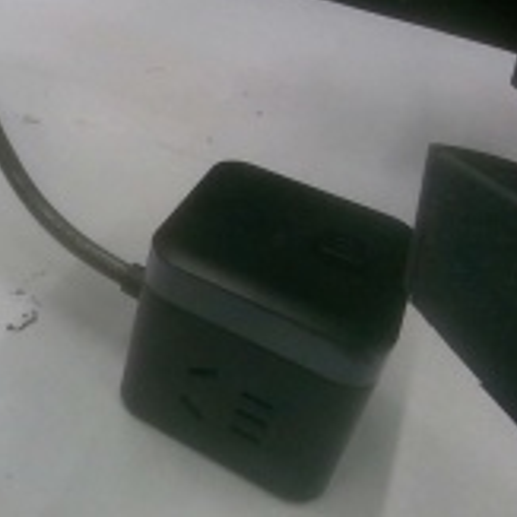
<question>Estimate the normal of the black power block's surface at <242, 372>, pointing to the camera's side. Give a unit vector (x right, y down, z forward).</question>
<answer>[-0.29, 0.50, -0.82]</answer>
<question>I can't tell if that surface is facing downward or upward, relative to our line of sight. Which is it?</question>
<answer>Downward</answer>
